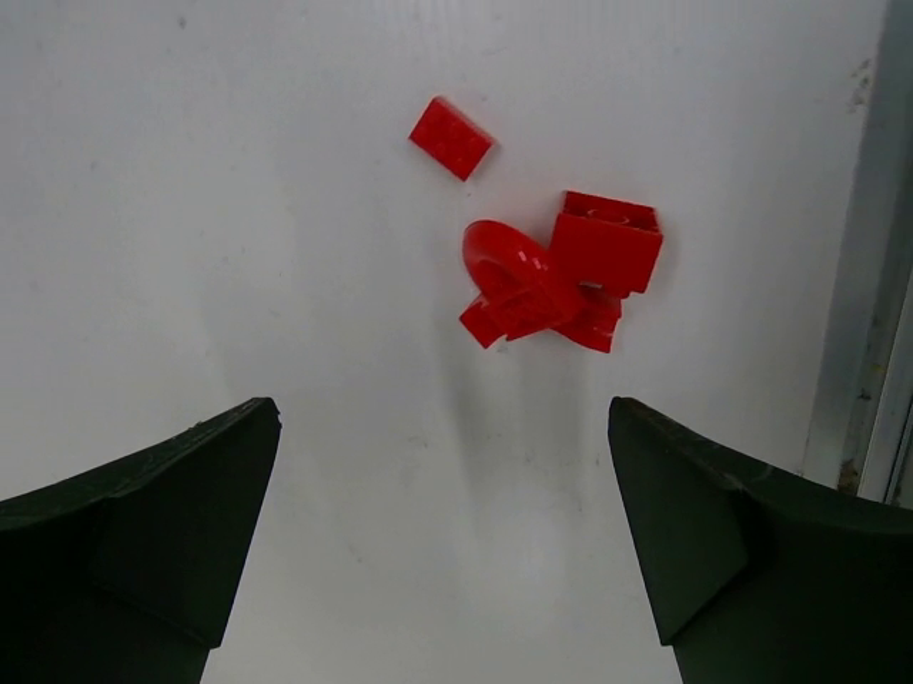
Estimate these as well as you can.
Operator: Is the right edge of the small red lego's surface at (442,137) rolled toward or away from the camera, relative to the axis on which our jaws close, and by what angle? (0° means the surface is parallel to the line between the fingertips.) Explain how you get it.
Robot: Normal (right, down, forward): x=-0.23, y=0.35, z=-0.91
Line between the fingertips: x=1.00, y=-0.01, z=-0.01
Result: 13° toward
